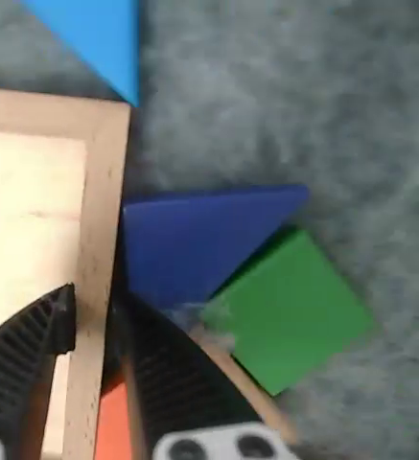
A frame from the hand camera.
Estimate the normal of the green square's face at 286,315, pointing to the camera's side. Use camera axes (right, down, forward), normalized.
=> (0.13, 0.29, -0.95)
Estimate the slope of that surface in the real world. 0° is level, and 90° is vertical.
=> 2 deg
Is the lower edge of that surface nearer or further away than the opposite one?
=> further away
